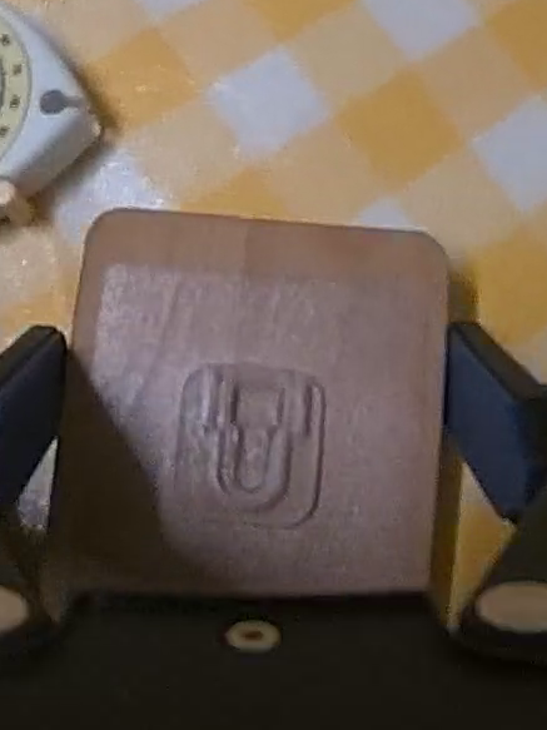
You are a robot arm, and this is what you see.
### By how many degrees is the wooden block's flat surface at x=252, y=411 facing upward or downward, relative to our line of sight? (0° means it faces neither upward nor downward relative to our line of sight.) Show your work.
Normal (right, down, forward): x=0.02, y=-0.19, z=-0.98
Result: 8° up.

